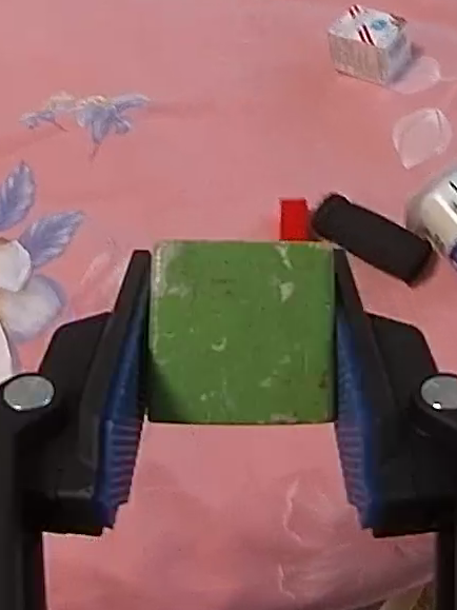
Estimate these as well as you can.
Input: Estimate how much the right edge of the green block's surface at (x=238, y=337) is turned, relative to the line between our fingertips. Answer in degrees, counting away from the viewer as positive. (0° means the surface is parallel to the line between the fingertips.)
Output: -2
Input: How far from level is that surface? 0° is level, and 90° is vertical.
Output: 22°
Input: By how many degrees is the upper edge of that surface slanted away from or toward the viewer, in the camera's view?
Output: away by 3°
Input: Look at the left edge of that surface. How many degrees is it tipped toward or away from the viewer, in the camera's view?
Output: away by 1°
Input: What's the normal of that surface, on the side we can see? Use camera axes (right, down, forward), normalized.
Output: [-0.04, -0.09, -0.99]
